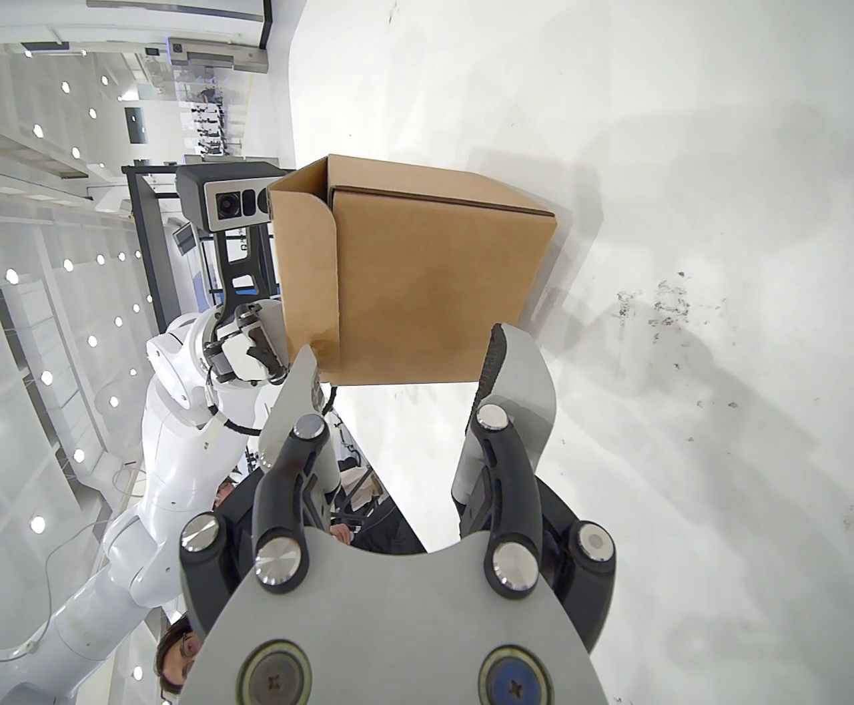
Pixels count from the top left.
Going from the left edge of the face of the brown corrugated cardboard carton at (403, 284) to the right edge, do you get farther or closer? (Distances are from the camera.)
Farther.
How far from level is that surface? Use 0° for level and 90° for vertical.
75°.
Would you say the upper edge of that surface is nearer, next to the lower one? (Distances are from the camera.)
Yes.
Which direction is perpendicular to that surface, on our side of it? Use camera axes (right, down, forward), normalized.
(0.25, 0.60, -0.76)
